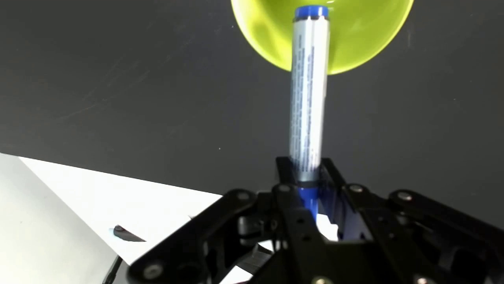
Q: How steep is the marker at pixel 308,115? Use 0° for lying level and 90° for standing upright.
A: 31°
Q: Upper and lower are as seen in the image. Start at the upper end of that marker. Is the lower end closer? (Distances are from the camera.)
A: No
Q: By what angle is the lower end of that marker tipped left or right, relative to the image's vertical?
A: Left by 1°
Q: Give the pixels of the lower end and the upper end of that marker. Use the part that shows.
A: 305,217 and 311,5
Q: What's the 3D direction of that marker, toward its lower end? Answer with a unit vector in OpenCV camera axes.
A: [0.03, 0.96, 0.29]
